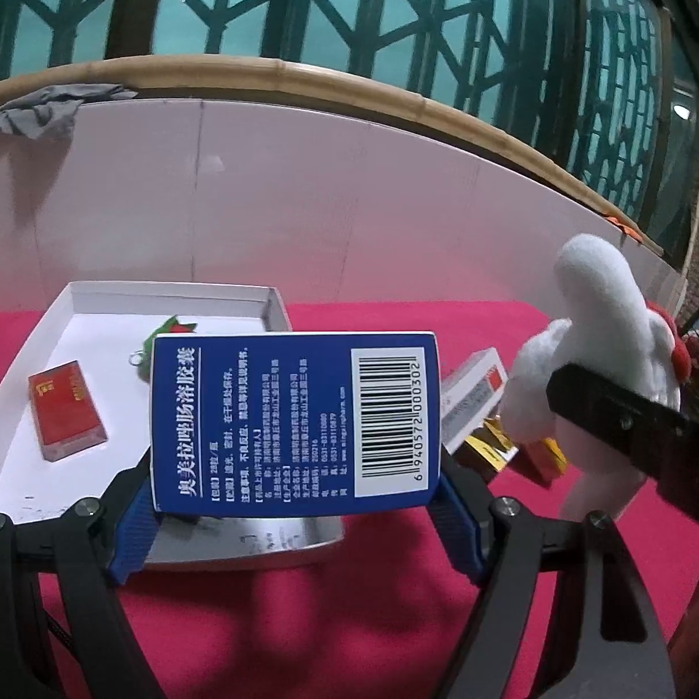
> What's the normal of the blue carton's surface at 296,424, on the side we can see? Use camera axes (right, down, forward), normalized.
[0.19, -0.18, -0.97]
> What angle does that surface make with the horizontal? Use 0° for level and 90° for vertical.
43°
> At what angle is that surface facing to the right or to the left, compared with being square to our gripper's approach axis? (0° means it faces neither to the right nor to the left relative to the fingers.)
Right by 2°
